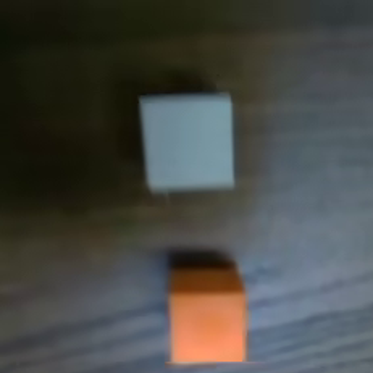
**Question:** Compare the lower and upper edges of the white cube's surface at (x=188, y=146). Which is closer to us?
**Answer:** The upper edge.

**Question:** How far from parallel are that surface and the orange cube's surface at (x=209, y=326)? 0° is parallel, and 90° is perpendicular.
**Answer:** 3 deg.

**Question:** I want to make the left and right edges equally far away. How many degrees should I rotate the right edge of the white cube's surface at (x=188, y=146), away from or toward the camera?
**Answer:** 0 deg.

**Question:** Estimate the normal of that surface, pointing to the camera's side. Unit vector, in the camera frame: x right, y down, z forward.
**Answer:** [0.00, 0.21, -0.98]

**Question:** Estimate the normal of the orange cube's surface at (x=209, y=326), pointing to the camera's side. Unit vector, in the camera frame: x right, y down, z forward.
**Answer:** [0.01, 0.15, -0.99]

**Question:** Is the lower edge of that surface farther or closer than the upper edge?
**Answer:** Farther.

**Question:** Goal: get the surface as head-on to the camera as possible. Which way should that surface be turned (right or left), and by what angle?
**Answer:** Turn it left by 3 deg.

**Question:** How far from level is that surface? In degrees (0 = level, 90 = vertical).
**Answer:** 1 deg.

